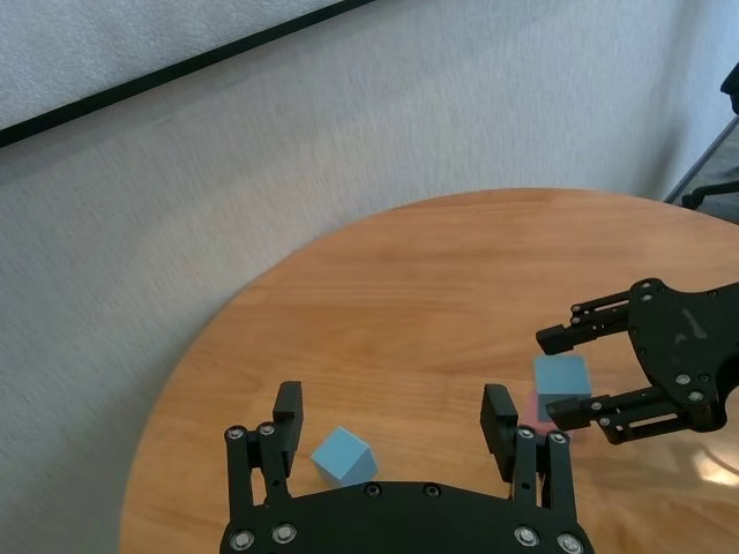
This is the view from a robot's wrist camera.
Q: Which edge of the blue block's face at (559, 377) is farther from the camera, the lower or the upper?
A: upper
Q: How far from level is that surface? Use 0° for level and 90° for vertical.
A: 0°
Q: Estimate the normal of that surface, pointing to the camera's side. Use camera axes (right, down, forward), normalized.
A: [-0.23, -0.78, -0.59]
